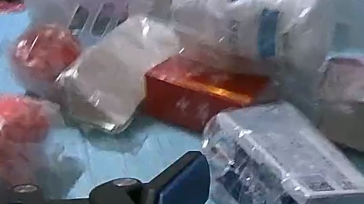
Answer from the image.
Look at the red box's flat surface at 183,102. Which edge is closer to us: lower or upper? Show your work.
Normal (right, down, forward): x=-0.54, y=0.45, z=-0.71
Result: Upper
